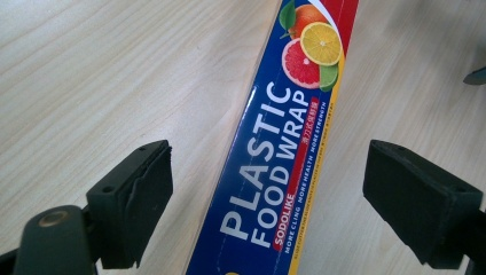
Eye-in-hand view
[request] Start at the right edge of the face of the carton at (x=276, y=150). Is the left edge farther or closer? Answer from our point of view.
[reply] closer
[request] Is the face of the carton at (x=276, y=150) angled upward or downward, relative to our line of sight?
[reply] upward
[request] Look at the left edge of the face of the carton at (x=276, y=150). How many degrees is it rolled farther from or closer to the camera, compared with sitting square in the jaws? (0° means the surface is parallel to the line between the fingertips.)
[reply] closer to the camera by 10°
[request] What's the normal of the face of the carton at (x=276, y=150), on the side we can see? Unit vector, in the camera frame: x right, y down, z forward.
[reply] [0.17, -0.22, -0.96]
